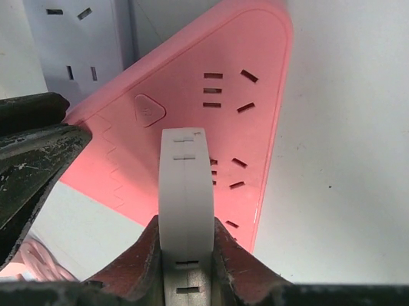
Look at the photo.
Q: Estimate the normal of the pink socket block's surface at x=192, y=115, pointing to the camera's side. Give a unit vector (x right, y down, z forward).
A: [-0.07, 0.57, -0.82]
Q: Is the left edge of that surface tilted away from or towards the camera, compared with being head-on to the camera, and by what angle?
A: 6 deg away.
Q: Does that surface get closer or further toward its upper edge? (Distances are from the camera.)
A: Closer.
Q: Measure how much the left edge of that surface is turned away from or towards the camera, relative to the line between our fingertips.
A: 6 deg away.
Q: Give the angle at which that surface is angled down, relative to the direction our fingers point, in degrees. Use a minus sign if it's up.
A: -10
